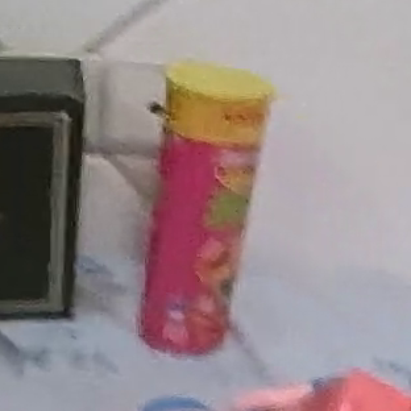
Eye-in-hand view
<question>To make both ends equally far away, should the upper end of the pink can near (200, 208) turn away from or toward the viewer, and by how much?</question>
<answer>turn it 27 degrees away from the viewer</answer>
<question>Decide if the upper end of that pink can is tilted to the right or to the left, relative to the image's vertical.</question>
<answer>to the right</answer>
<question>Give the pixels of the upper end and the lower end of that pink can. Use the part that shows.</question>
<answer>(222, 65) and (176, 353)</answer>
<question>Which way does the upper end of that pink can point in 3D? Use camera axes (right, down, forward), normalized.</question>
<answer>x=0.15, y=-0.89, z=-0.44</answer>
